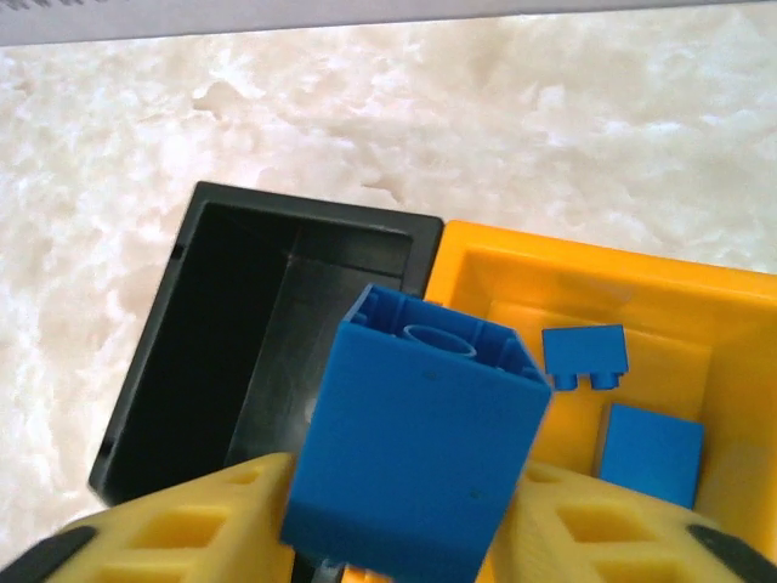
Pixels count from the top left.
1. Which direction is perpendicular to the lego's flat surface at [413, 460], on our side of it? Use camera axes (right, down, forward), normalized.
[-0.12, 0.22, -0.97]
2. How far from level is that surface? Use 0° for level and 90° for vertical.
29°.
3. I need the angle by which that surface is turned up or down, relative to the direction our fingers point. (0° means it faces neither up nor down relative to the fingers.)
Up by 12°.
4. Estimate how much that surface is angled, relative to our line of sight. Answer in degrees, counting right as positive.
-5
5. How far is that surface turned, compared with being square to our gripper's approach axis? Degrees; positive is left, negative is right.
7
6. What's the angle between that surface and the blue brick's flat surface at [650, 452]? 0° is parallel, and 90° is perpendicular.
29°.
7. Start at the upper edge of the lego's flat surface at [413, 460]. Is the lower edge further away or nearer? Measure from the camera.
Further away.
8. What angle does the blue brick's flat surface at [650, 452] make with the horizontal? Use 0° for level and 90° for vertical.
1°.
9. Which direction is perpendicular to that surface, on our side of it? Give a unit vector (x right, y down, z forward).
[-0.32, -0.23, -0.92]
